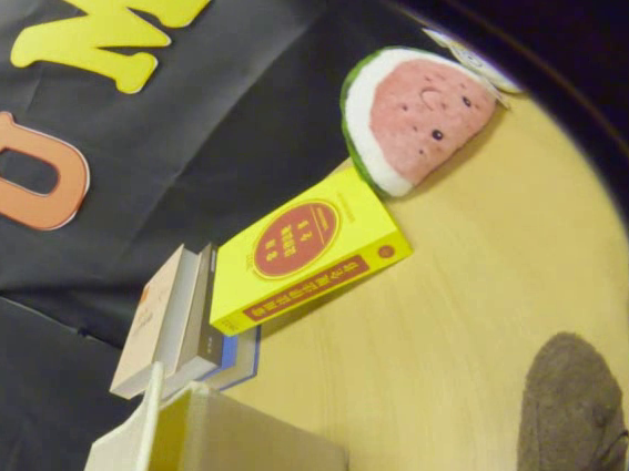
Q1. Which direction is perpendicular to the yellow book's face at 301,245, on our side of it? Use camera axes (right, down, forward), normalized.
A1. (-0.54, -0.63, -0.56)

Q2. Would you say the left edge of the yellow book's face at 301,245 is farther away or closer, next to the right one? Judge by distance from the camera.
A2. farther away

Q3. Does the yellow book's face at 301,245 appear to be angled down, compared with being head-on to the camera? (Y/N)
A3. N

